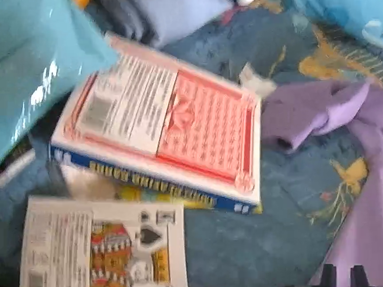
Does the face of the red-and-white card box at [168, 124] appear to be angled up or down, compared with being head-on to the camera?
up
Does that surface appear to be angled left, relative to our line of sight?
no
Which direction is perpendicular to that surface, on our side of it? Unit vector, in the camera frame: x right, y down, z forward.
(0.37, -0.52, -0.77)
